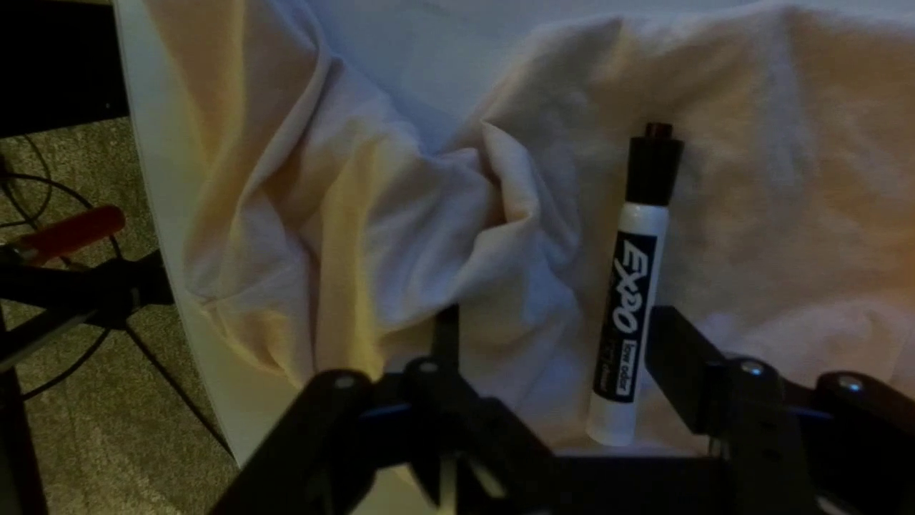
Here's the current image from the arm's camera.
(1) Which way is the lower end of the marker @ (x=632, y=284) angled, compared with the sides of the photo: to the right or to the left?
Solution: Left
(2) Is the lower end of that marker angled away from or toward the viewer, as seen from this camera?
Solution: Away
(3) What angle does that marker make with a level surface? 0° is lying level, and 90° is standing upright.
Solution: 10°
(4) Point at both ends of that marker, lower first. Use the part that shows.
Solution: (x=606, y=445) and (x=659, y=123)
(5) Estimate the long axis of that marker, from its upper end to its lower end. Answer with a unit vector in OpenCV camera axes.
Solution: x=-0.08, y=0.97, z=0.23
